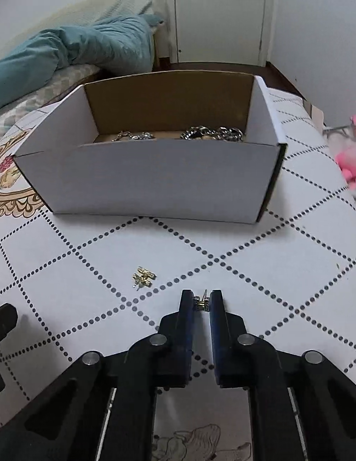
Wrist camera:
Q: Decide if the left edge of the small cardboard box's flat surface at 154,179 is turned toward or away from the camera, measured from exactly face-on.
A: Away.
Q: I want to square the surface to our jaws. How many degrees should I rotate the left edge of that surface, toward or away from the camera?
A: Turn it 4° toward the camera.
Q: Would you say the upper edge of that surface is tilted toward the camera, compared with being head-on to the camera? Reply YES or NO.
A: YES
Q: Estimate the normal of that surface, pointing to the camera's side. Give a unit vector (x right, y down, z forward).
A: [-0.13, 0.86, -0.50]
